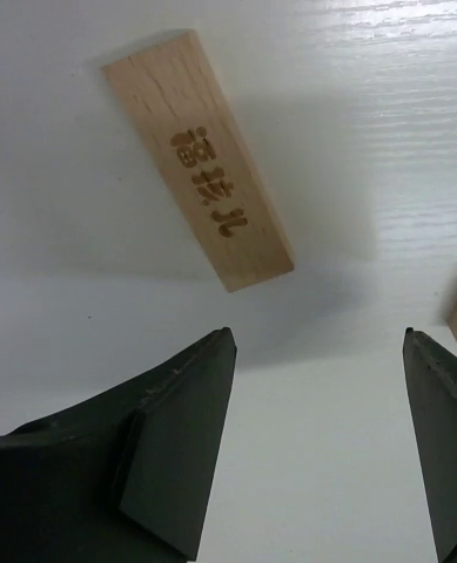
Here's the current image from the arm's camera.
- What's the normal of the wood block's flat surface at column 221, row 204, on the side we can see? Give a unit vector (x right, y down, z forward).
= [-0.07, 0.52, -0.85]
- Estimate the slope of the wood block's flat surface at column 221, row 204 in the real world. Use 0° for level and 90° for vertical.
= 1°.
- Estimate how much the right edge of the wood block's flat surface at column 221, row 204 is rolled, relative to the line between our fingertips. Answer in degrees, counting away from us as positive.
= 7
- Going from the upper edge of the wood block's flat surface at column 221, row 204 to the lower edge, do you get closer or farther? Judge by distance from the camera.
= Farther.
